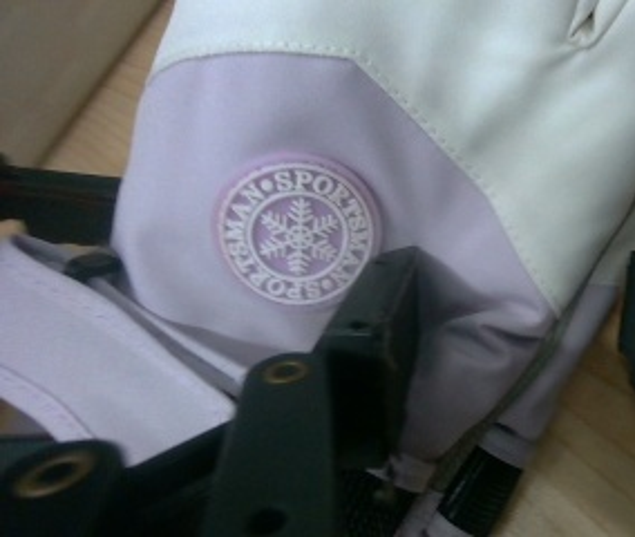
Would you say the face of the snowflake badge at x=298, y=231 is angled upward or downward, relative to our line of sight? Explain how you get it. Normal (right, down, forward): (-0.29, 0.26, -0.92)
Result: Downward
